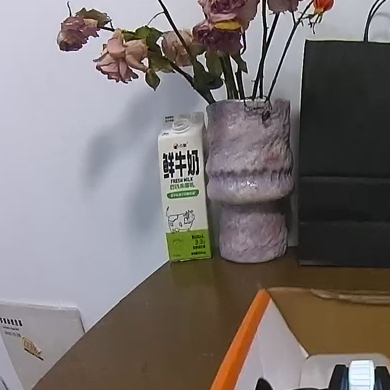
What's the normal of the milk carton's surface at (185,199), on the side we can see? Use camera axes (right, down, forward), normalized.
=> x=-0.17, y=0.13, z=-0.98
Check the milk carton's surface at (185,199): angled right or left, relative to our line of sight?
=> left
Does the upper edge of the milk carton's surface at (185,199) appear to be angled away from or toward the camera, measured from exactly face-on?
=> toward
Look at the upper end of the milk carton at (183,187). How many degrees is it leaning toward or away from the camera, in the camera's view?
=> toward by 5°
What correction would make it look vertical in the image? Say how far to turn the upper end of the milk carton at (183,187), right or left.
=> turn it right by 5°
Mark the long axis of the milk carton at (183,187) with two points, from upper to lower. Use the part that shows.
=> (178,114) and (192,260)
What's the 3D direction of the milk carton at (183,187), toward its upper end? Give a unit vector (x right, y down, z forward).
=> x=-0.12, y=-0.99, z=-0.10
